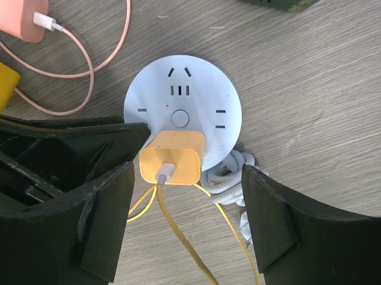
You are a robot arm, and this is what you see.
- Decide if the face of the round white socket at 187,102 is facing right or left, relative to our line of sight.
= Left
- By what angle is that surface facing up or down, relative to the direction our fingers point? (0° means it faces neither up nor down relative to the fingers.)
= 34 deg up
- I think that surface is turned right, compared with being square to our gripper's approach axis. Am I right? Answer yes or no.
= No
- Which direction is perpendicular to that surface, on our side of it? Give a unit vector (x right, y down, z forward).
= [-0.17, 0.28, -0.95]
